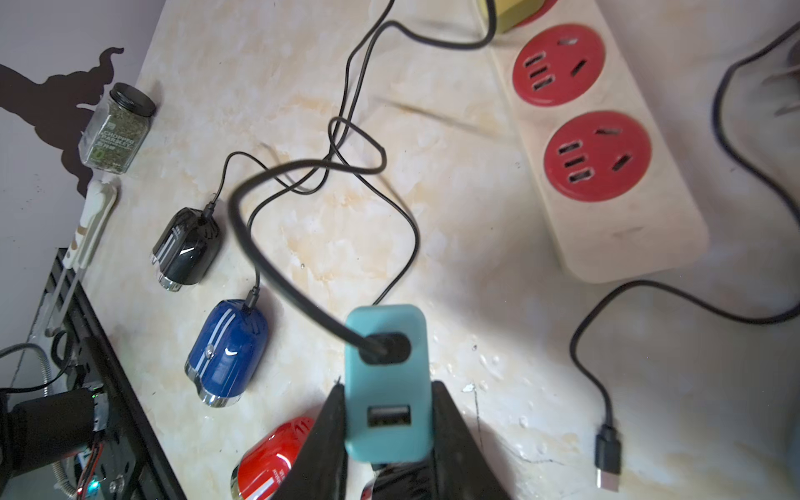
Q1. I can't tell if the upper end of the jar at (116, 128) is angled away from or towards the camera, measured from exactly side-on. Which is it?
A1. towards the camera

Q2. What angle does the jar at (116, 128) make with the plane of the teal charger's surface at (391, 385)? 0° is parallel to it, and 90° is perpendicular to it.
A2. 23 degrees

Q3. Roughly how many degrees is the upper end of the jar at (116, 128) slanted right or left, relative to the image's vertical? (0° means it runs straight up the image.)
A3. right by 26 degrees

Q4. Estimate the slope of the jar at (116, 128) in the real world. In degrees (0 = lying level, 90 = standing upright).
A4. 0 degrees

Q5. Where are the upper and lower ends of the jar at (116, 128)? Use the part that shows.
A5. (136, 88) and (96, 169)

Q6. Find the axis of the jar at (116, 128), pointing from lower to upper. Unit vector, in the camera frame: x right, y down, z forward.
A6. x=0.65, y=-0.73, z=-0.22

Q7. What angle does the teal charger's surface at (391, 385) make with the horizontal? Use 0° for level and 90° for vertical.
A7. 25 degrees

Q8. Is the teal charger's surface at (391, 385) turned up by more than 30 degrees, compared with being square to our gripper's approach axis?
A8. yep

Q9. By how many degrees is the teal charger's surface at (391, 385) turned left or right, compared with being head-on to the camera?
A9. left by 2 degrees

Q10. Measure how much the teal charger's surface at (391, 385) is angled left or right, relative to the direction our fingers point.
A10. left by 3 degrees

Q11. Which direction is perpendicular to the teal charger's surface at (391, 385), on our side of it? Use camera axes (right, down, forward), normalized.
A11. x=-0.01, y=-0.24, z=-0.97

